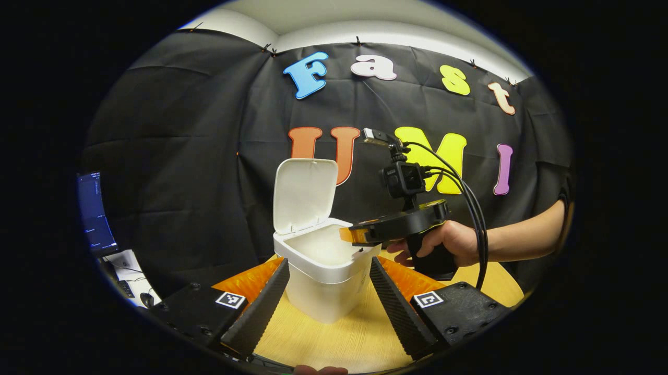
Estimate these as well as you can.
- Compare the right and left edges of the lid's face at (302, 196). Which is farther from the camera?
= right
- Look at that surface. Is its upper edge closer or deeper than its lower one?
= closer
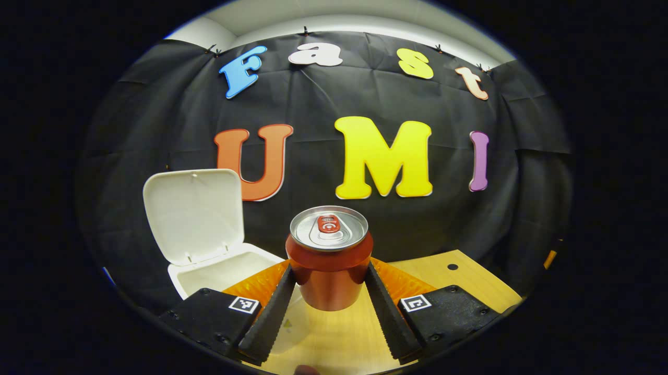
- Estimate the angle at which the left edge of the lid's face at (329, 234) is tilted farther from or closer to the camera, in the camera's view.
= 3° farther
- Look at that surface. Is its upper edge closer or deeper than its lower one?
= deeper
